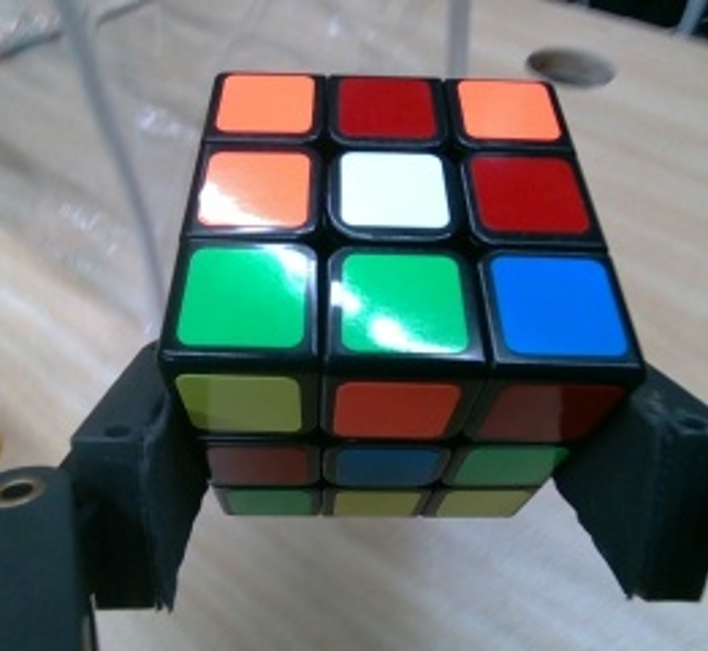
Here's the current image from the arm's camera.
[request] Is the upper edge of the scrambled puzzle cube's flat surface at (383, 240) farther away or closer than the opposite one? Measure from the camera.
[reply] Farther away
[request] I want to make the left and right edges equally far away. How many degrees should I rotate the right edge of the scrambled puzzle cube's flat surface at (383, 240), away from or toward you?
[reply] Turn it toward me by 6 degrees
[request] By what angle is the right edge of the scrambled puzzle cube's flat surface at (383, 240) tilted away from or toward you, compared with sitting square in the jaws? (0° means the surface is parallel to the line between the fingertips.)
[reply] 0 degrees
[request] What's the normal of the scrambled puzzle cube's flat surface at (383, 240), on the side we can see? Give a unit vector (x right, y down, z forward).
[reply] [0.05, -0.50, -0.86]
